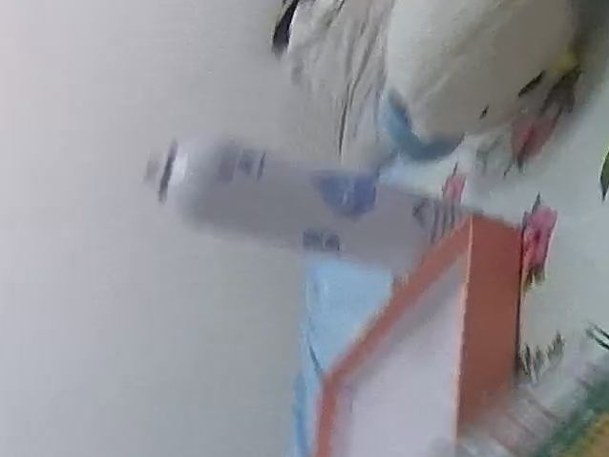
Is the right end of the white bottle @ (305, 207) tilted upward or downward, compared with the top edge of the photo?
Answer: downward
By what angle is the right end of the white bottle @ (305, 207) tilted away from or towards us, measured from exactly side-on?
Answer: away from us by 5°
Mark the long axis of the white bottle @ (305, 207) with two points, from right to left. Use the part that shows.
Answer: (467, 245) and (145, 175)
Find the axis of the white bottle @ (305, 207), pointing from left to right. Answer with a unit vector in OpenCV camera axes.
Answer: [0.97, 0.22, 0.09]
